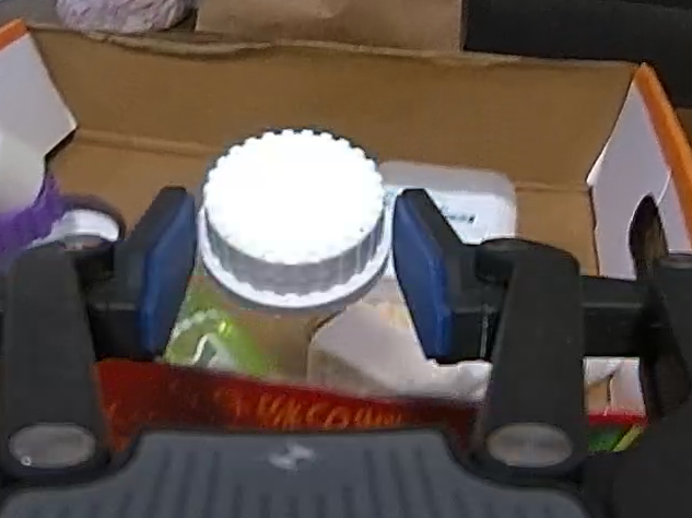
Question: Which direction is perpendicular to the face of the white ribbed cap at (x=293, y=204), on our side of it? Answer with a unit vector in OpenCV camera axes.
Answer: x=0.03, y=-0.62, z=-0.79

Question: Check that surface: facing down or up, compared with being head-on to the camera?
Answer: up

